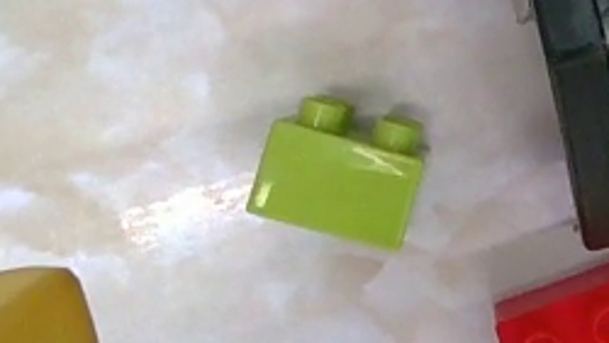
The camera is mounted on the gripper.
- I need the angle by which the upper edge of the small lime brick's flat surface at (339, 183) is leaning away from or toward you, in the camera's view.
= 7 degrees toward
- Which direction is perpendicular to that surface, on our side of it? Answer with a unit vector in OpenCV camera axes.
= (-0.16, 0.11, -0.98)
